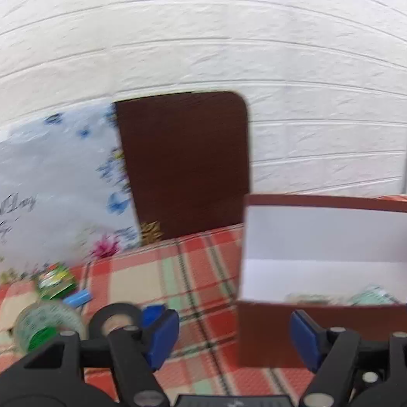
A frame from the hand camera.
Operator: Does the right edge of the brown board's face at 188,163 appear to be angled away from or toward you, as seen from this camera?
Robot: Away from me.
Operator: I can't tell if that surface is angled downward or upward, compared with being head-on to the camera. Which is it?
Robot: Downward.
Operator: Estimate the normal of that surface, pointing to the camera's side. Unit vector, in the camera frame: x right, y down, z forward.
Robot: x=0.27, y=0.33, z=-0.91
